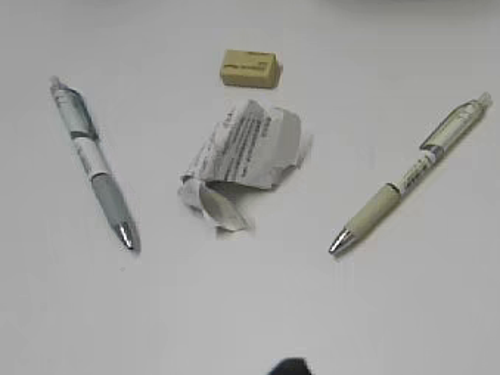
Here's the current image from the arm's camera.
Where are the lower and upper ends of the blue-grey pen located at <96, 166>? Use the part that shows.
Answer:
<133, 251> and <58, 76>
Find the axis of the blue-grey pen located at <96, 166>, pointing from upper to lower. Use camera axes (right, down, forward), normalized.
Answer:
(0.36, 0.69, -0.63)
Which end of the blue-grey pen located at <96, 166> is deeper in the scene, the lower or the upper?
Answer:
The upper end.
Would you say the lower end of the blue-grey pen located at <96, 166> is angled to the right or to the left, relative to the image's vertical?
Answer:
To the right.
